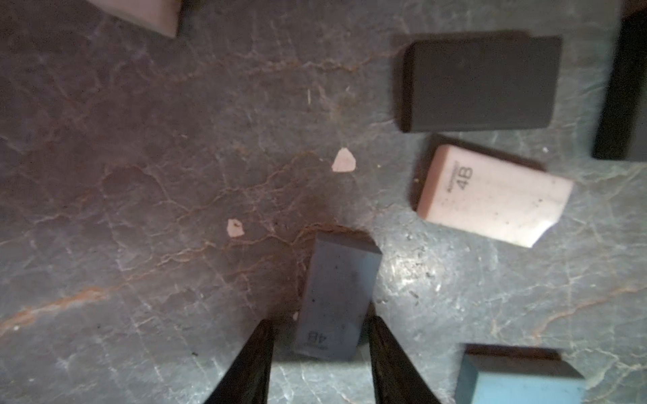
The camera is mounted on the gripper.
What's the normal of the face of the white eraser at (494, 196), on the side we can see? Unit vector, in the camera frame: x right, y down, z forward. (0.00, 0.22, -0.98)
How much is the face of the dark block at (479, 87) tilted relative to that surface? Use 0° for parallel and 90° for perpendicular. 1 degree.
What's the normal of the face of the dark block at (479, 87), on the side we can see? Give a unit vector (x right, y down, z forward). (0.00, 0.21, -0.98)
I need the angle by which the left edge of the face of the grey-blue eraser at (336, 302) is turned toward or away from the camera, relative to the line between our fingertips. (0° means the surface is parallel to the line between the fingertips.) 0 degrees.
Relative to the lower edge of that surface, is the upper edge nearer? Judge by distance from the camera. Yes.
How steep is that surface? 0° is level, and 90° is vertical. 0 degrees.
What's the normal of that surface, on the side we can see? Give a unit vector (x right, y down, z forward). (0.00, 0.21, -0.98)
